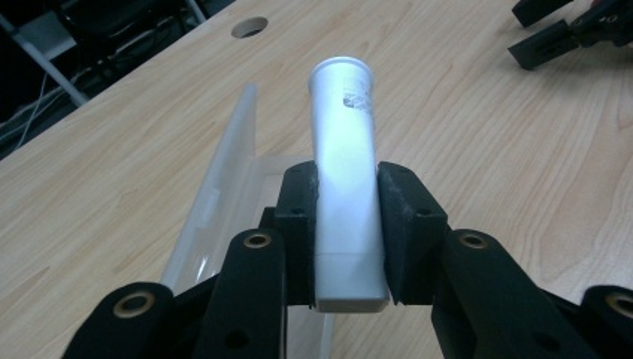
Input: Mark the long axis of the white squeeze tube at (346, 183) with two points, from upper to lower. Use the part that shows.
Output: (340, 57) and (351, 312)
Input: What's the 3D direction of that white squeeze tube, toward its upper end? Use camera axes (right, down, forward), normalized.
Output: [0.01, -0.89, 0.46]
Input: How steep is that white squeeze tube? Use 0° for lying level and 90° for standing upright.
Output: 9°
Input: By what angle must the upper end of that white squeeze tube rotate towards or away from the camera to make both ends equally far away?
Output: Turn it towards the camera by 31°
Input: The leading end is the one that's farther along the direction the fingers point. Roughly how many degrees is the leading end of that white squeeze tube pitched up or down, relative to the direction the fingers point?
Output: Up by 44°
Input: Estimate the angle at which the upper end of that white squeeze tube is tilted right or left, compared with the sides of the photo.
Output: Left by 2°
